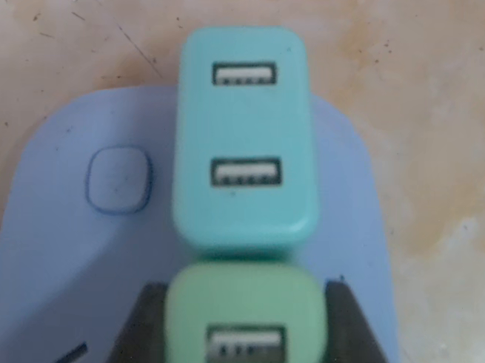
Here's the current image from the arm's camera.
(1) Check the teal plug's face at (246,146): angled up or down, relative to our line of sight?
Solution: Up.
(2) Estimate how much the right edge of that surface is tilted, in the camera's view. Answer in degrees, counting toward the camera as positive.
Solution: -5
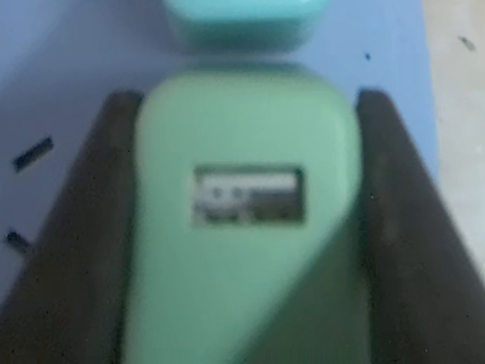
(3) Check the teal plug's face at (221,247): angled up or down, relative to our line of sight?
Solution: Down.
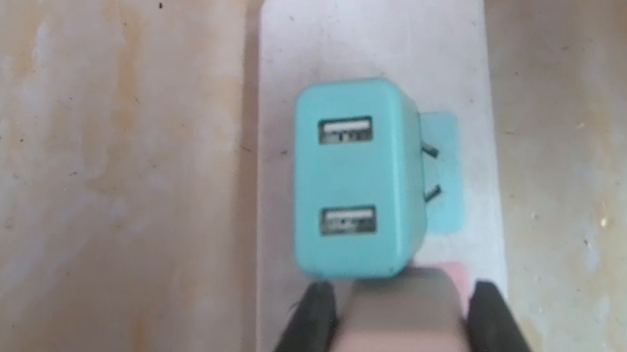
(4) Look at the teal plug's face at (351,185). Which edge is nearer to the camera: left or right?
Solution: Right.
